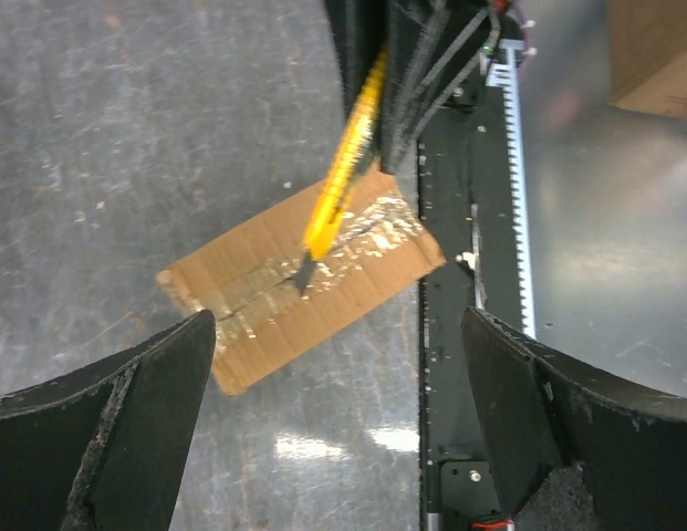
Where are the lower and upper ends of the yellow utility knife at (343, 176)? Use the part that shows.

(301, 293) and (390, 47)

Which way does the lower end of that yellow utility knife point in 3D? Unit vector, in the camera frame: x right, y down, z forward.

x=-0.35, y=0.93, z=0.13

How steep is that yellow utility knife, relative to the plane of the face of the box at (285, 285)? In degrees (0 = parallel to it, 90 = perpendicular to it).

19 deg.

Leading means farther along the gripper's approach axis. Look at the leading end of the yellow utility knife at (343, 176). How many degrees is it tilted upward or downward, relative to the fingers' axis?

Up by 48 deg.

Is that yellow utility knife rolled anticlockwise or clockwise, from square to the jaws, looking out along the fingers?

Clockwise.

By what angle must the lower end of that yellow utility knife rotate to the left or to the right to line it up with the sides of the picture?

Turn it right by 20 deg.

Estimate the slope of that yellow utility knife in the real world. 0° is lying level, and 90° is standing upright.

20 deg.

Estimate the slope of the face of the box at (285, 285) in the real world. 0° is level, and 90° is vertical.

1 deg.

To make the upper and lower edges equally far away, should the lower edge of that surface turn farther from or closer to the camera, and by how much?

Turn it farther from the camera by 7 deg.

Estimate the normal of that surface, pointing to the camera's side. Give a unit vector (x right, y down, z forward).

x=0.13, y=-0.18, z=-0.98

